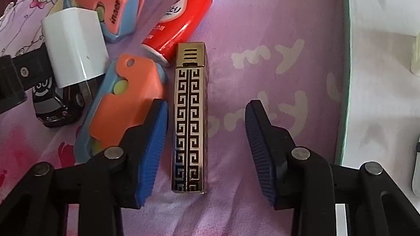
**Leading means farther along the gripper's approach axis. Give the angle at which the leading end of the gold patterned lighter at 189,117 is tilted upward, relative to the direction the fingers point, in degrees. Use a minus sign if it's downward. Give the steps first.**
Ends: upper 190,41; lower 189,192
Axis, lower to upper (right, down, forward): (-0.02, -0.97, 0.26)
Fingers: (-0.02, -0.54, 0.84)
Result: 43

